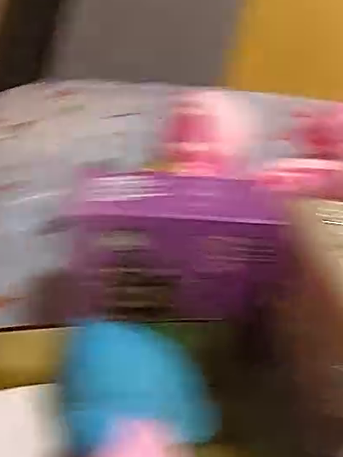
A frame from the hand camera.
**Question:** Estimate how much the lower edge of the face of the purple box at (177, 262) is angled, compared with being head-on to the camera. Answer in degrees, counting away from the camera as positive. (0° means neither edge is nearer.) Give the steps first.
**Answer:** Normal (right, down, forward): (0.02, 0.37, -0.93)
Result: 26

